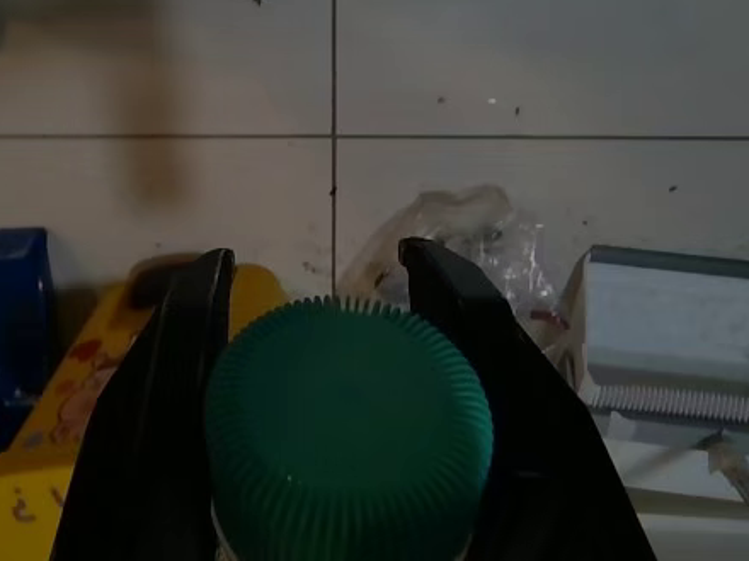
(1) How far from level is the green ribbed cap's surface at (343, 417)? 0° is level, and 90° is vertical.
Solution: 68°
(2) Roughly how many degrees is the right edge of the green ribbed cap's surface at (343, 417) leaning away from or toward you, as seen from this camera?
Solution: 2° away from me
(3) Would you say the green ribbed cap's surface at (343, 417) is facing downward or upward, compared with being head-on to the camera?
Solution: upward
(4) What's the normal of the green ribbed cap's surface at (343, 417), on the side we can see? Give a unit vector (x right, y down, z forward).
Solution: x=0.06, y=-0.63, z=-0.78
